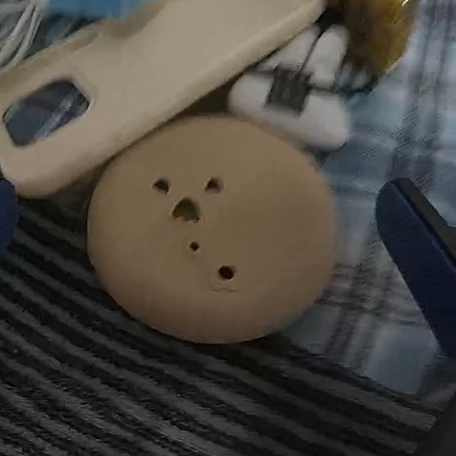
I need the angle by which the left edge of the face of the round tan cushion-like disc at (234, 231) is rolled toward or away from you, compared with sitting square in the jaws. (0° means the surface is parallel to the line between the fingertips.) 1 degree away from me
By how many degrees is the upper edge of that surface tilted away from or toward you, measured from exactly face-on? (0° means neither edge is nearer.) 20 degrees away from me
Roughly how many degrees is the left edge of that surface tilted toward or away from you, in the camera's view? 4 degrees toward me
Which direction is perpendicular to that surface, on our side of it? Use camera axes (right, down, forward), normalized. x=0.06, y=-0.36, z=-0.93
